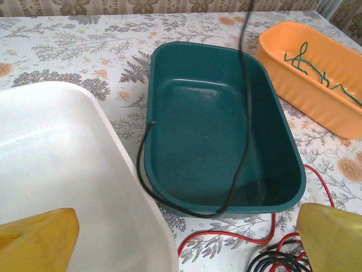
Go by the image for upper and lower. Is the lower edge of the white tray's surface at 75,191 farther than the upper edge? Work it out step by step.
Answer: Normal (right, down, forward): (0.16, -0.55, -0.82)
Result: no
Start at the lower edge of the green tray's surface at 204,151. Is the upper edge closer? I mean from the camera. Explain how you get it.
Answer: Normal (right, down, forward): (0.16, -0.57, -0.81)
Result: no
